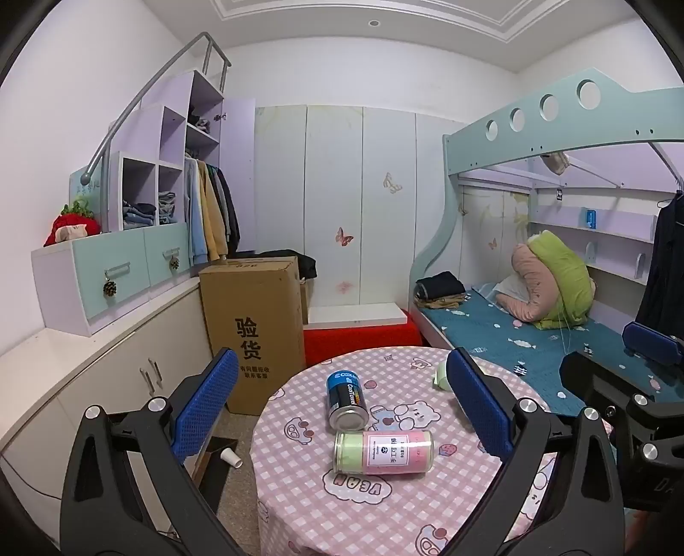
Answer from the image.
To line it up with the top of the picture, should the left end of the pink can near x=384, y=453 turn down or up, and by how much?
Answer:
0°
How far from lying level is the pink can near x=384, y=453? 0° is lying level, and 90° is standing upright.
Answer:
1°
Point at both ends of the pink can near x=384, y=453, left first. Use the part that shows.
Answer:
x=334, y=451 and x=434, y=451
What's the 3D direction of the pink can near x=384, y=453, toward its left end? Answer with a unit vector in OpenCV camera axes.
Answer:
x=-0.99, y=-0.01, z=0.12
